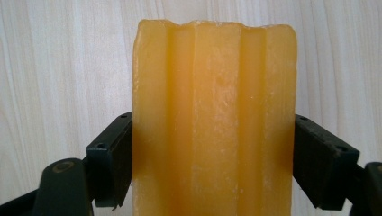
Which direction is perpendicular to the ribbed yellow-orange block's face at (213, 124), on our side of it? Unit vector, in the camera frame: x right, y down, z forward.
[-0.01, 0.02, -1.00]
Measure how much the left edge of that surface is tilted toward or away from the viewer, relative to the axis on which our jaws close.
1 degree away.
